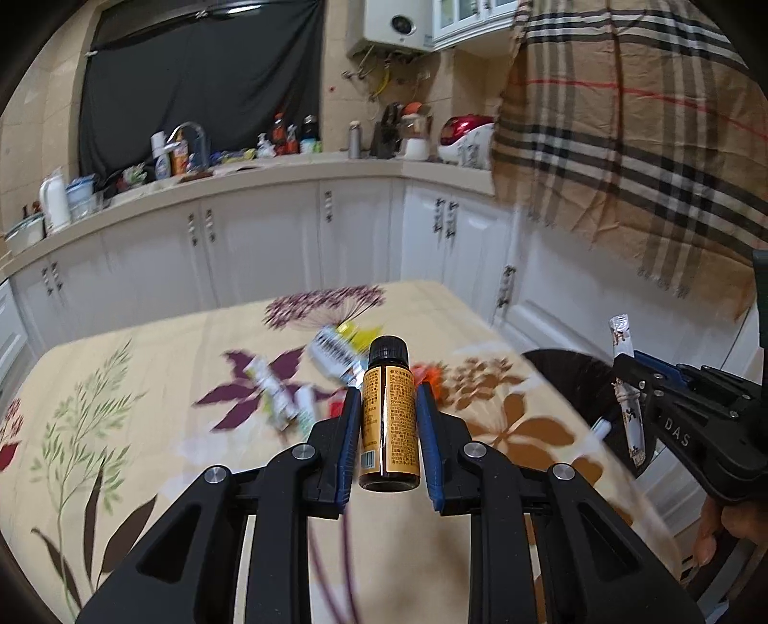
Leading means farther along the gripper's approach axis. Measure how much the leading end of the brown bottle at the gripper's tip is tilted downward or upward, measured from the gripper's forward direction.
30 degrees up.
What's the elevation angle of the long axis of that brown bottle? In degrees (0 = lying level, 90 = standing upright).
12 degrees.
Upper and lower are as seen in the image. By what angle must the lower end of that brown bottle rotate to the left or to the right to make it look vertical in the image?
Turn it 1 degree left.
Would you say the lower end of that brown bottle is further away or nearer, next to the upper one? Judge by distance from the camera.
Nearer.
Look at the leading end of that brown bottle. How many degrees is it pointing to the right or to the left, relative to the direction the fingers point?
1 degree left.
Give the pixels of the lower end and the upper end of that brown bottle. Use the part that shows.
x=390, y=492 and x=387, y=335
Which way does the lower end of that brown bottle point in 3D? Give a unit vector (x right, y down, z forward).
(0.00, 0.69, -0.73)
